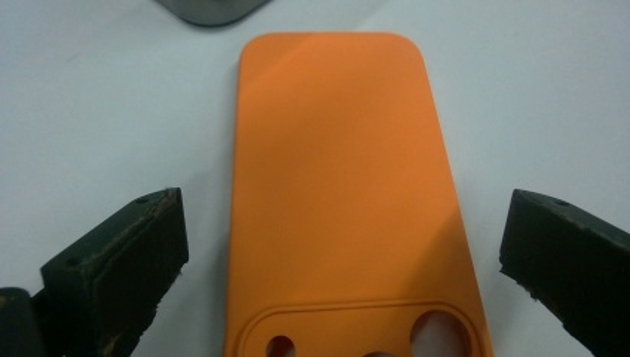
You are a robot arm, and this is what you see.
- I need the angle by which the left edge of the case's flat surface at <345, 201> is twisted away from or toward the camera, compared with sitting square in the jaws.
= 2 deg toward the camera
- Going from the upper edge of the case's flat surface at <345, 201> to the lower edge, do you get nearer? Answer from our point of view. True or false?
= true
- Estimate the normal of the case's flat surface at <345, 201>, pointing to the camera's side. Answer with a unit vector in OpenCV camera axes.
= (0.04, -0.41, -0.91)
